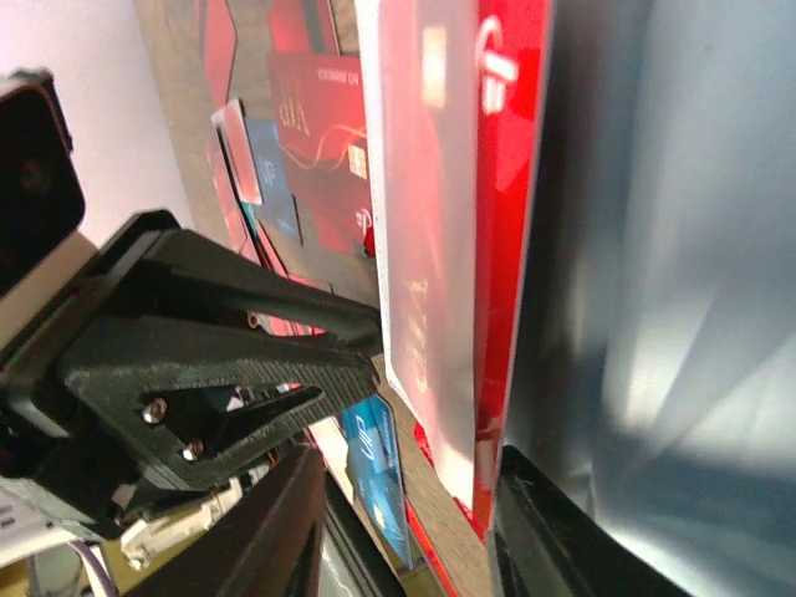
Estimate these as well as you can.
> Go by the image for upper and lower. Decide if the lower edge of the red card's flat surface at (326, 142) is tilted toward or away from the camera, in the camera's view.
Away from the camera.
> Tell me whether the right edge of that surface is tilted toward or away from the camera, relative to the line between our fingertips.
Toward the camera.
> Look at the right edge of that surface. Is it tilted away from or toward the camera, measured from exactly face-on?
Toward the camera.
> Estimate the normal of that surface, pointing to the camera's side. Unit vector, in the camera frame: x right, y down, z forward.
(-0.87, 0.29, -0.41)
